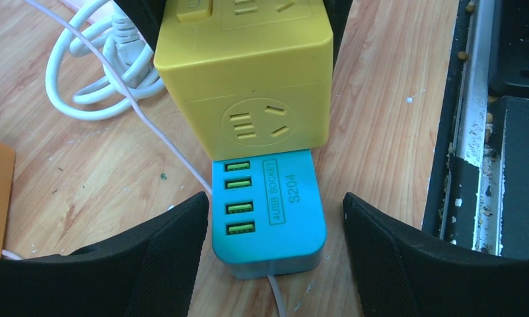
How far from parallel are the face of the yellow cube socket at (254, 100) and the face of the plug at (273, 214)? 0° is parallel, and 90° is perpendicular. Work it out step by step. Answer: Normal (right, down, forward): x=0.08, y=0.83, z=-0.56
Other normal: x=-0.08, y=-0.48, z=-0.87
Result: 85 degrees
